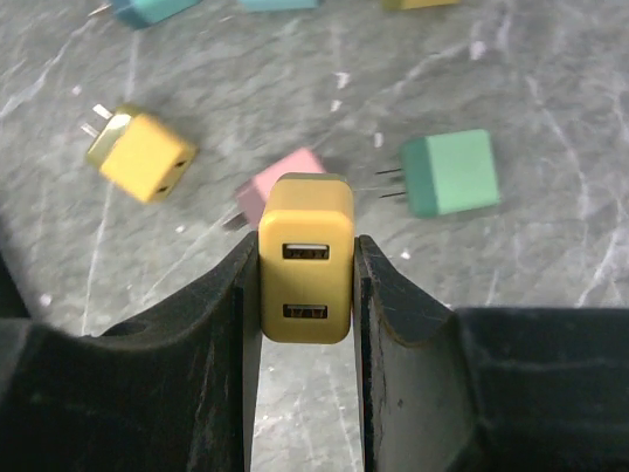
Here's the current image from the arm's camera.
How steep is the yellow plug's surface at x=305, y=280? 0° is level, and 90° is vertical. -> 13°.
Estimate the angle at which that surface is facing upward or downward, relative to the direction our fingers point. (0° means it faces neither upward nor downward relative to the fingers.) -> Up by 39°.
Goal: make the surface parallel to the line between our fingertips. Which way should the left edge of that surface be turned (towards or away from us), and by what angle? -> Turn it towards us by 1°.
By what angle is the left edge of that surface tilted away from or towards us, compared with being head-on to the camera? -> Away by 5°.
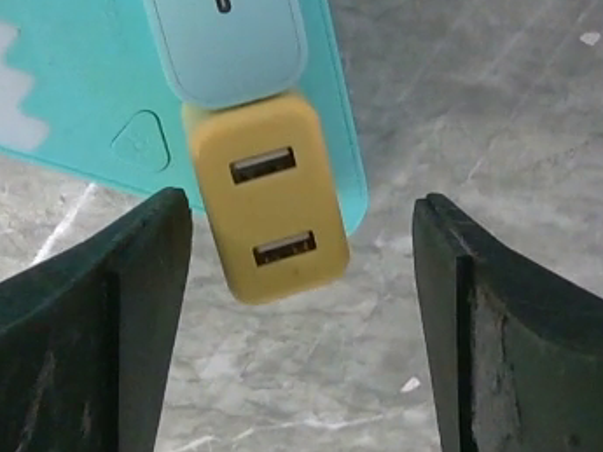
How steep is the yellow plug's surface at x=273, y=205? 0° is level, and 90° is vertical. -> 11°.
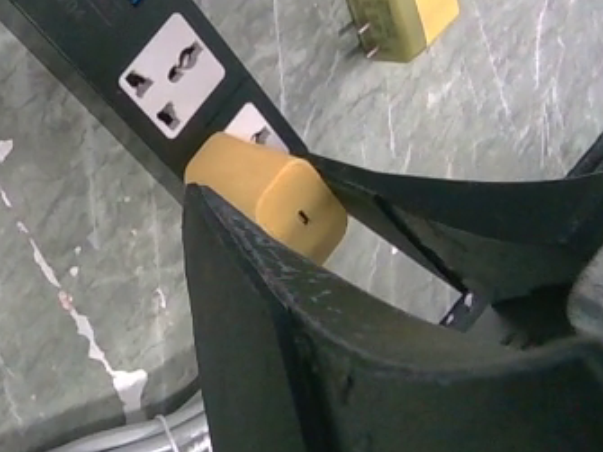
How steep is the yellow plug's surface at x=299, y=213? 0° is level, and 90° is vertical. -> 9°.
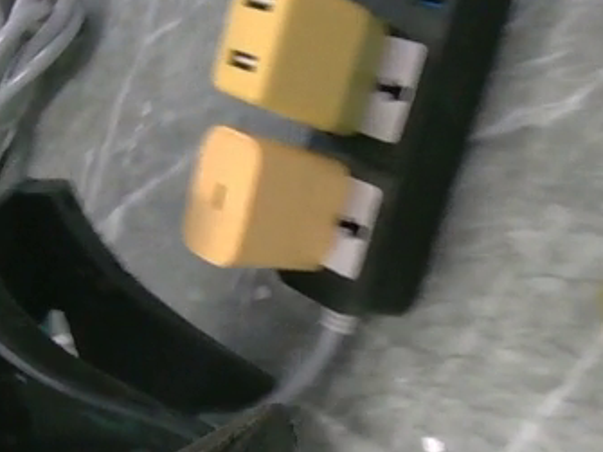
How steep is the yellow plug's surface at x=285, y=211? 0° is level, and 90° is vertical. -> 85°.
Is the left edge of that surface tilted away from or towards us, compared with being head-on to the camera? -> Towards.
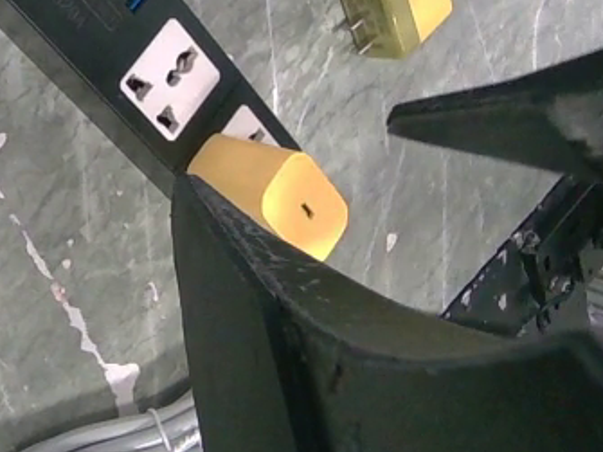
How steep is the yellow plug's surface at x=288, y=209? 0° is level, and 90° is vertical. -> 3°.
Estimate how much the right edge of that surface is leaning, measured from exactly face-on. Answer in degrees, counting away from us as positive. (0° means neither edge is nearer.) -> 47
